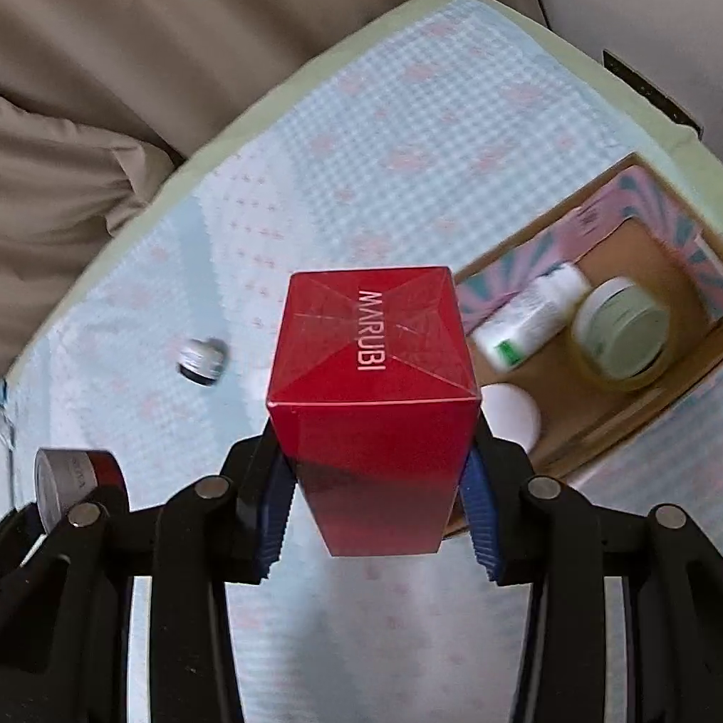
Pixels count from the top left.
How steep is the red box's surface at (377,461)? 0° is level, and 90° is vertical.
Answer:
65°
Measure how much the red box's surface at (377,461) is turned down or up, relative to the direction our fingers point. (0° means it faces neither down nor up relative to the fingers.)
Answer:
25° down
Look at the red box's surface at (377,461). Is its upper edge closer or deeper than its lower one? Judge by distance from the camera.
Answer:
closer
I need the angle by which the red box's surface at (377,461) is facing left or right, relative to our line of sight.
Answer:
5° left
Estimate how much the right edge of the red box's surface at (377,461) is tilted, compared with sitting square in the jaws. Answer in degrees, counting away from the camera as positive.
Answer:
-2
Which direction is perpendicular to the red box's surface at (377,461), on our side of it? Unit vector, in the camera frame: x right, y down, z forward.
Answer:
x=-0.06, y=0.75, z=-0.65
